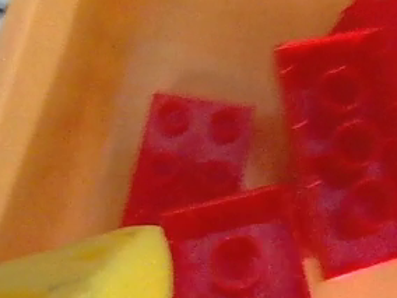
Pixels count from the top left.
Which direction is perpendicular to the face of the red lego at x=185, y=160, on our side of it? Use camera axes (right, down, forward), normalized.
x=0.00, y=-0.17, z=-0.99

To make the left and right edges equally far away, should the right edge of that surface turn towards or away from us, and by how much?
turn it 1 deg away from us

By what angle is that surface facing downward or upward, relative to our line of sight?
9 deg up

